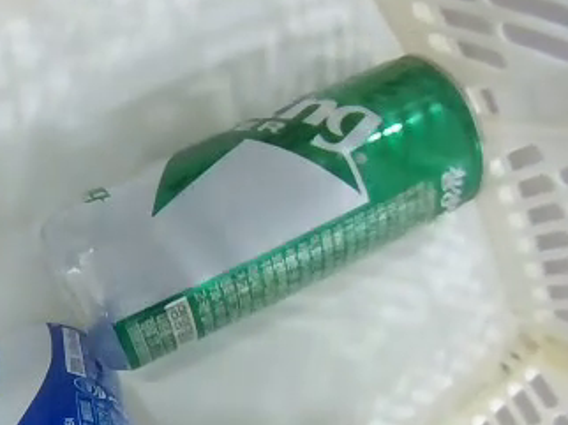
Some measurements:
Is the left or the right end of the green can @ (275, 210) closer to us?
Left
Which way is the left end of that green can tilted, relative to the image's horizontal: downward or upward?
Down
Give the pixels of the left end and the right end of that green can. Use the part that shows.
(77, 309) and (470, 109)
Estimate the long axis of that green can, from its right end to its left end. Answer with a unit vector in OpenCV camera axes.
[-0.85, 0.43, -0.31]
